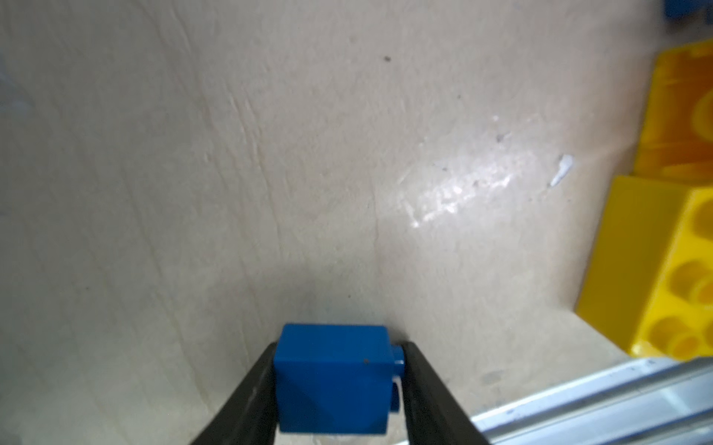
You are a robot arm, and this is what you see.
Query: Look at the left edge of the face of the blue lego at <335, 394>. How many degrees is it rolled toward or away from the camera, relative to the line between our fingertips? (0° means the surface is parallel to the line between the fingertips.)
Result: 1° away from the camera.
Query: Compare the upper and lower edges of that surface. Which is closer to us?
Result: The upper edge.
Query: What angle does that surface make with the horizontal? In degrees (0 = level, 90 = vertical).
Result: 4°.
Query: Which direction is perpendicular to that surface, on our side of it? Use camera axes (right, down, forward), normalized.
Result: [0.03, 0.24, -0.97]
